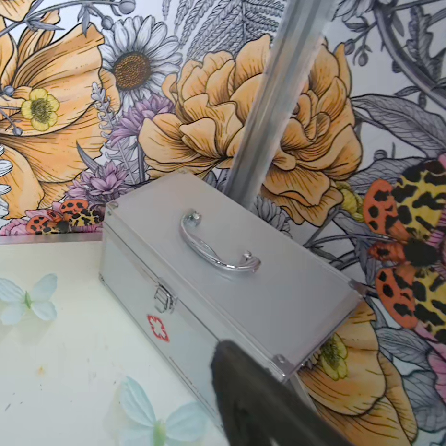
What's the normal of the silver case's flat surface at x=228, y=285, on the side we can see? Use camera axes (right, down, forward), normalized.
(0.26, -0.71, -0.66)

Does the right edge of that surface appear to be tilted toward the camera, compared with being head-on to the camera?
No.

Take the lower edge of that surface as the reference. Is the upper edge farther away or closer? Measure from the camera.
Farther away.

